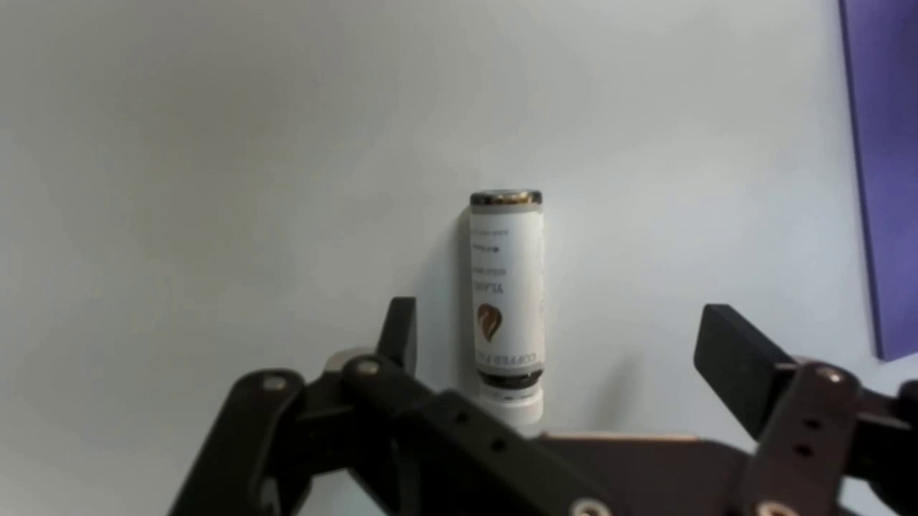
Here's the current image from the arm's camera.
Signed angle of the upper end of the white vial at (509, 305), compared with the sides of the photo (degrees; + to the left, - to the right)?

2

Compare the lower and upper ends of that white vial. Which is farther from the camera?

The lower end.

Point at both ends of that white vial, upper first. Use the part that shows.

(505, 189) and (513, 425)

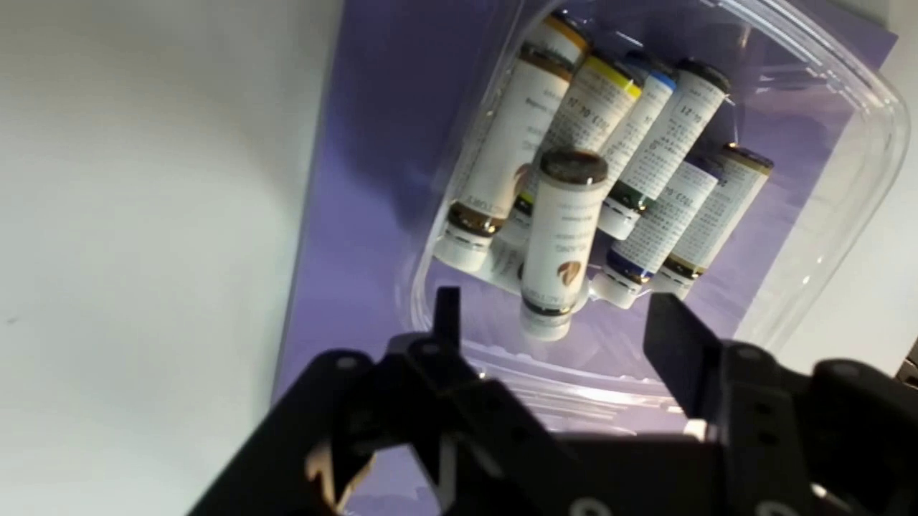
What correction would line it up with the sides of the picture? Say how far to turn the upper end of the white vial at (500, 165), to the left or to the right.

Turn it 25 degrees to the left.

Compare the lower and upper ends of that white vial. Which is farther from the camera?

The lower end.

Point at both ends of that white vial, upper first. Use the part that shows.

(551, 55) and (453, 266)

